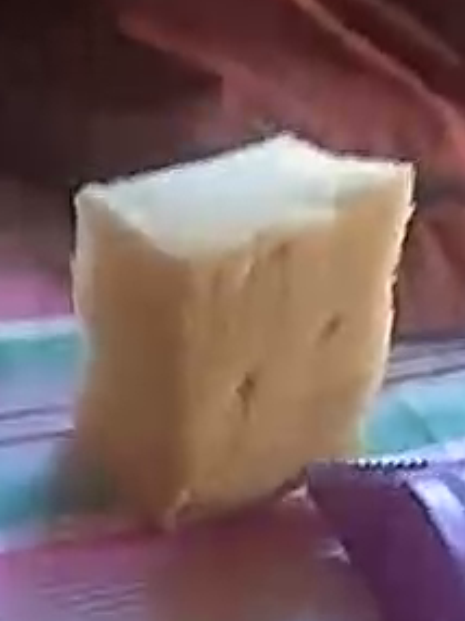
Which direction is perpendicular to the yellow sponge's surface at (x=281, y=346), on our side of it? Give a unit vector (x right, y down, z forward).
x=0.61, y=0.50, z=-0.61

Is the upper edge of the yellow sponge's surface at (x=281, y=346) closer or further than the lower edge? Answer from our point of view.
closer

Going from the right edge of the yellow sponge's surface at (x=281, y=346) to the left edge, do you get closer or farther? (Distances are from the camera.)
closer

